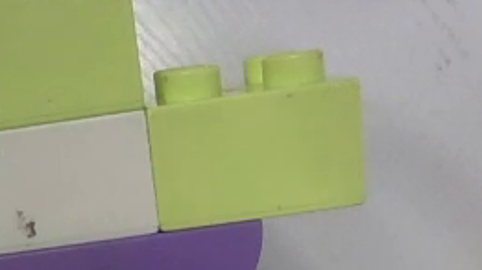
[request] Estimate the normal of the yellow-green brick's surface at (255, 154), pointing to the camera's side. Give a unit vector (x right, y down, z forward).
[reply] x=0.15, y=0.07, z=-0.99
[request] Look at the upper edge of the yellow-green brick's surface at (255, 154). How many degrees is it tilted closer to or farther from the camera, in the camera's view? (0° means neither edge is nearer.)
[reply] Closer by 6°
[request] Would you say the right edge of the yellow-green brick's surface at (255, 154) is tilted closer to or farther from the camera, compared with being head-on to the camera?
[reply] Farther
